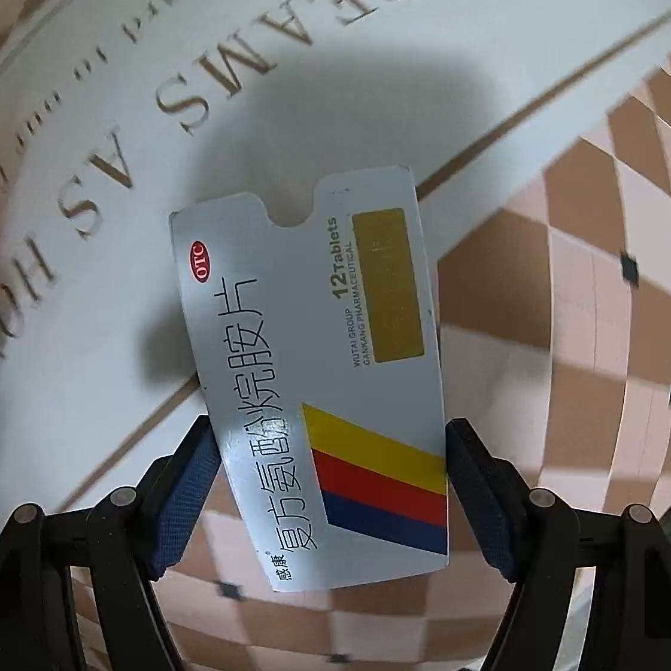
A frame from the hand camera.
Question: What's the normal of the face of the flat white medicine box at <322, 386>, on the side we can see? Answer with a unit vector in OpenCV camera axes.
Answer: [-0.01, 0.19, -0.98]

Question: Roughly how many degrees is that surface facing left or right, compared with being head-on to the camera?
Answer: 3 deg left

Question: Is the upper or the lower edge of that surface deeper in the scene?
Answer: the lower edge

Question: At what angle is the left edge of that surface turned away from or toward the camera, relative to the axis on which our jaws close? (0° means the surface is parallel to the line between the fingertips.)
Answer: 1 deg away from the camera

